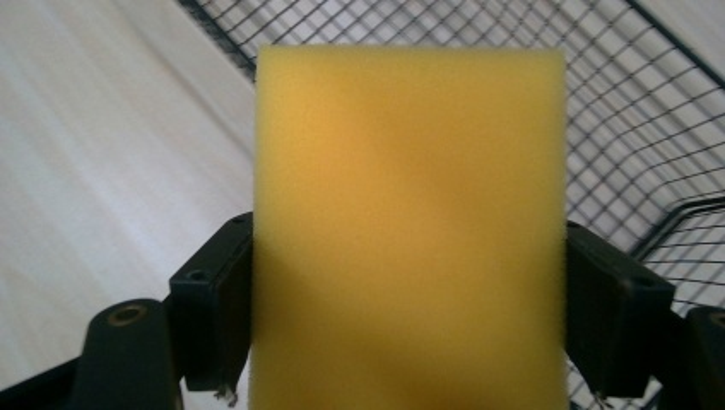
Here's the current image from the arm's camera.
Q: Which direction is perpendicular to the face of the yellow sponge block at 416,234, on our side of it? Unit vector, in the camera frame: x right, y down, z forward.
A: (0.00, 0.03, -1.00)
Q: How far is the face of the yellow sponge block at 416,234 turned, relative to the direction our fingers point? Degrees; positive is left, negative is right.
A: 1
